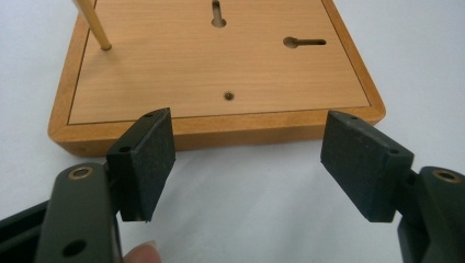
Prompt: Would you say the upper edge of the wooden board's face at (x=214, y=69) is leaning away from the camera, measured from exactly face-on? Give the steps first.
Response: Normal (right, down, forward): [0.09, -0.46, -0.88]
Result: Yes

